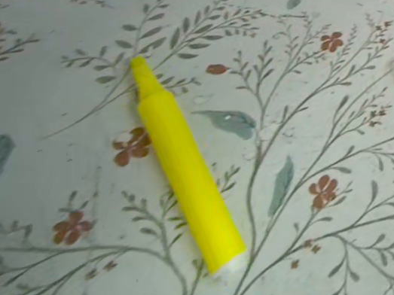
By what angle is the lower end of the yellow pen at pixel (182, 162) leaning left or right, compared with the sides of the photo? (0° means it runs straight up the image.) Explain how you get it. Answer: Ends: lower (231, 268); upper (133, 58)
Result: 25° right
